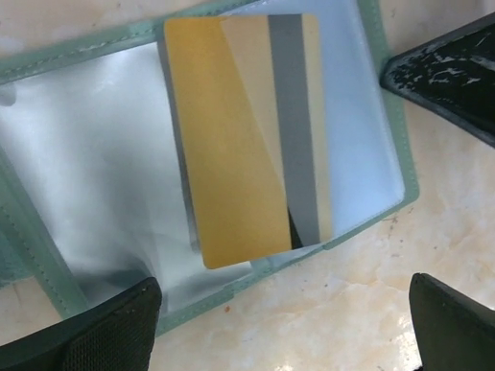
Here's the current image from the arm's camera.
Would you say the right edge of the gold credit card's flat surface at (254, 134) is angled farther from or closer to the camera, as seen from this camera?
farther from the camera
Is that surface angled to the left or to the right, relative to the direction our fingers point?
to the right
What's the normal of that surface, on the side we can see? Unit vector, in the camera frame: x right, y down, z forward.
(0.36, 0.12, -0.93)
